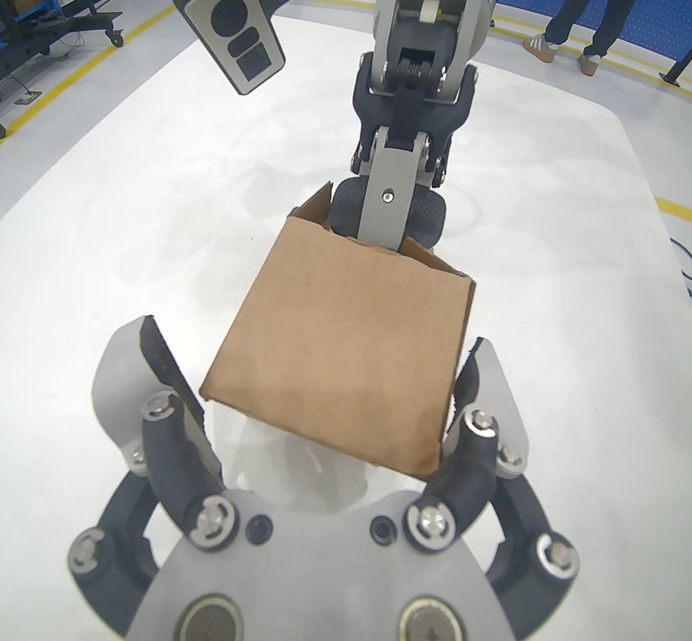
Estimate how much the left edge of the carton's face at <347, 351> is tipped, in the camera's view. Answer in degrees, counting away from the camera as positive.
-6
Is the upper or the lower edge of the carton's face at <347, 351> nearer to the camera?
The lower edge
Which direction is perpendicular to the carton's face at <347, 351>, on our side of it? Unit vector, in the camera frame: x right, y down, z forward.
x=0.09, y=-0.39, z=-0.92
